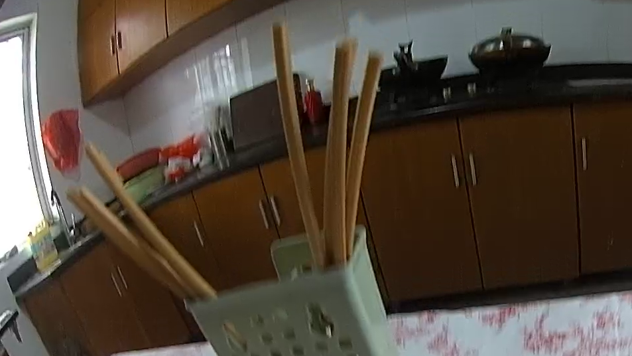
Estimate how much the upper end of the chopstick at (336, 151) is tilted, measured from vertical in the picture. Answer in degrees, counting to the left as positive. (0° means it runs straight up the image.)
-4
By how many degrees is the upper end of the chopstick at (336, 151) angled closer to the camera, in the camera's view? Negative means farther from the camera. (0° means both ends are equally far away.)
36
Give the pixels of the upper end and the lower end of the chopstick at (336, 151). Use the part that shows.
(348, 40) and (334, 264)
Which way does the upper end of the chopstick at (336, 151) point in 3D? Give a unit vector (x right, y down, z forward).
(-0.03, -0.80, -0.59)
